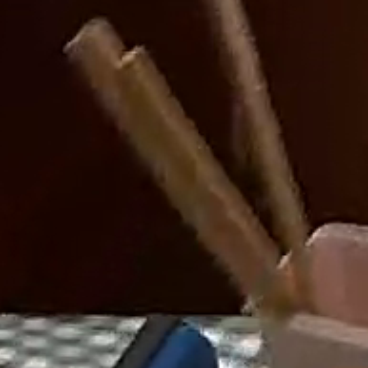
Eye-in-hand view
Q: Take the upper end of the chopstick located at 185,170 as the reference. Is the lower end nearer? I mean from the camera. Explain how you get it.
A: Ends: lower 290,311; upper 86,25
Axis, upper to lower (right, down, forward): x=0.52, y=0.71, z=0.47
Result: no
